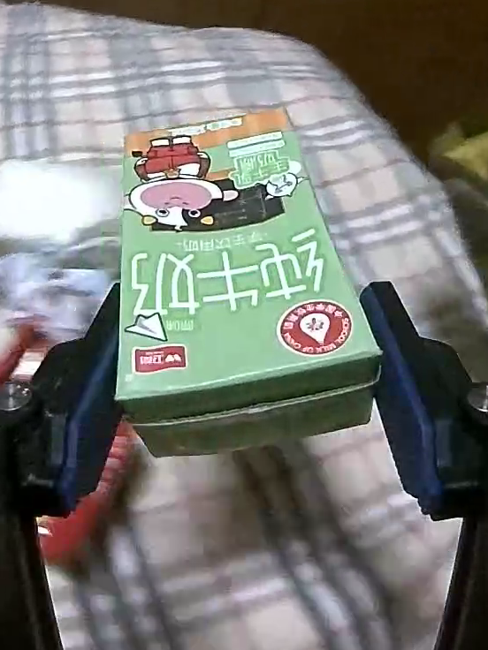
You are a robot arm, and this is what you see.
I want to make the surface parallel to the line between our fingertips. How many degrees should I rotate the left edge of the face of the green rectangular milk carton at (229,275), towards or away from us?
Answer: Turn it 6° towards us.
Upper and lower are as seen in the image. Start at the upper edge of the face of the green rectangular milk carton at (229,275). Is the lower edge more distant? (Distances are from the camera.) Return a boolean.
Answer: False
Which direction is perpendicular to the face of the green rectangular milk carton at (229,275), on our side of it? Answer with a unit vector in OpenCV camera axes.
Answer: (-0.09, -0.58, -0.81)
